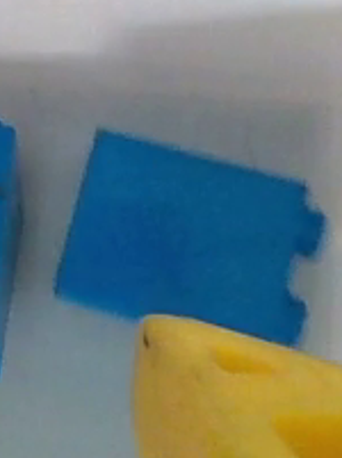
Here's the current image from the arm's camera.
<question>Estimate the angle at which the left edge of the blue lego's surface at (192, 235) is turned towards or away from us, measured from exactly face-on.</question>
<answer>6° towards us</answer>
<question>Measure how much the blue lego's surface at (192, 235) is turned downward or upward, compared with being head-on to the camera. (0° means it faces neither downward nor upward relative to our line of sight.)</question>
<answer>1° upward</answer>
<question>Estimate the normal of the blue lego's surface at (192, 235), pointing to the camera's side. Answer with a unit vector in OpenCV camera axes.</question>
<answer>x=0.08, y=-0.02, z=-1.00</answer>
